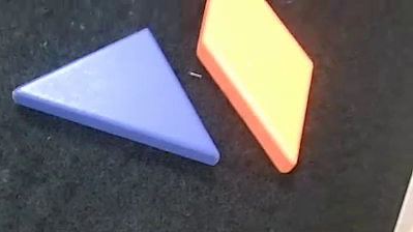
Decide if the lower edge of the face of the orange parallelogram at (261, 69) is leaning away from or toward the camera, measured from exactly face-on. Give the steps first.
Normal (right, down, forward): (0.20, -0.38, -0.90)
Result: toward
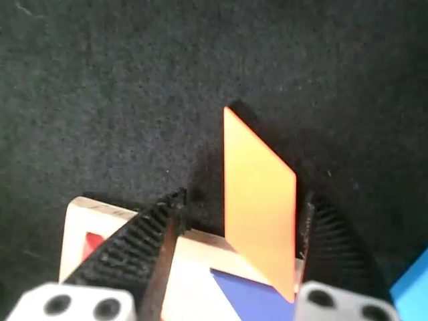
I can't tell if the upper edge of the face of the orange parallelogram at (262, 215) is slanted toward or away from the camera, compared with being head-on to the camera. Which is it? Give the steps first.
Normal (right, down, forward): (-0.18, 0.26, -0.95)
Result: toward
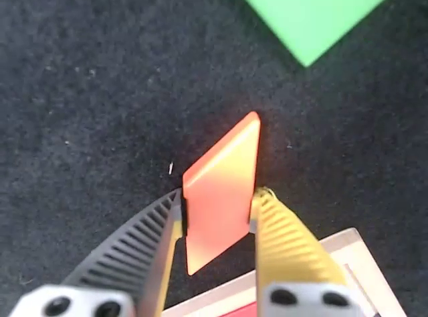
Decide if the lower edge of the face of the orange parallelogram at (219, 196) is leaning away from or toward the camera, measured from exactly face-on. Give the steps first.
Normal (right, down, forward): (0.00, 0.57, -0.82)
Result: away
